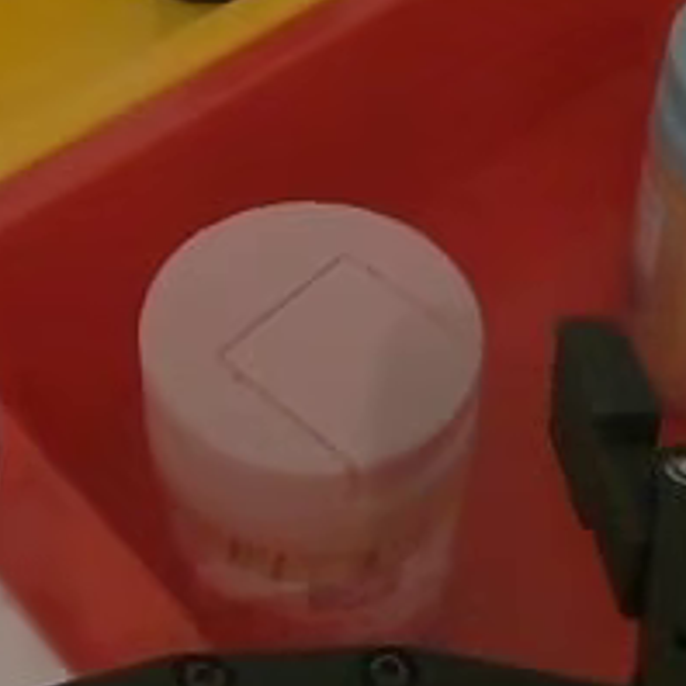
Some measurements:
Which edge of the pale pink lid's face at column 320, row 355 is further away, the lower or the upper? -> The upper edge.
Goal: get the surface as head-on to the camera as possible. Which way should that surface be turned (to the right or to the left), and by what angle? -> 0°.
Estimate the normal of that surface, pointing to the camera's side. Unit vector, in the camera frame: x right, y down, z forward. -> x=0.01, y=-0.59, z=-0.81
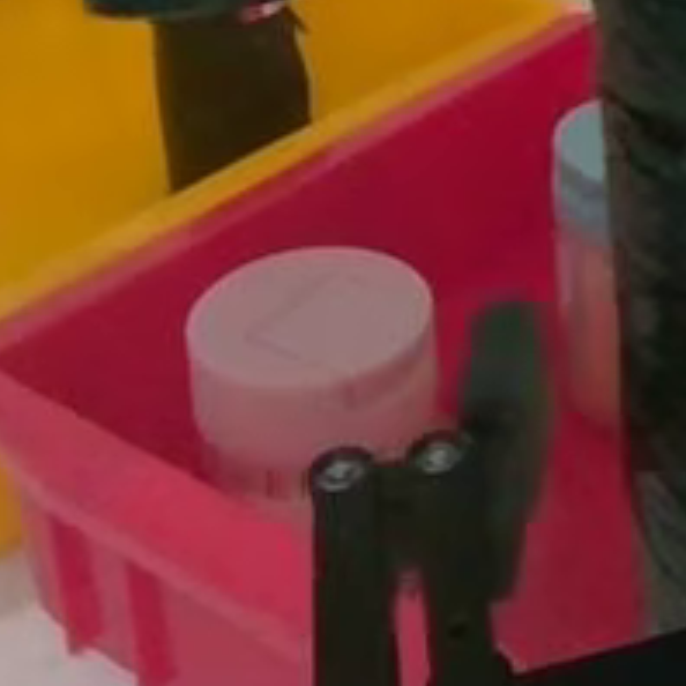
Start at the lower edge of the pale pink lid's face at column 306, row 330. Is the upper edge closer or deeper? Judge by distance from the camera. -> Deeper.
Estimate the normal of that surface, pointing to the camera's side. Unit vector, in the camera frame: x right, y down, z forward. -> x=-0.10, y=-0.79, z=-0.61
